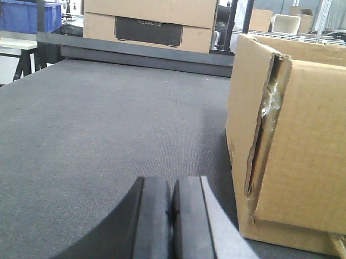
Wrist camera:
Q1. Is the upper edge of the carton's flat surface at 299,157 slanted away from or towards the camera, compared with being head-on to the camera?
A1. towards

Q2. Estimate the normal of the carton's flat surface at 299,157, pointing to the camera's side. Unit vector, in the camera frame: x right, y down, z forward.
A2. (-0.13, 0.36, -0.92)

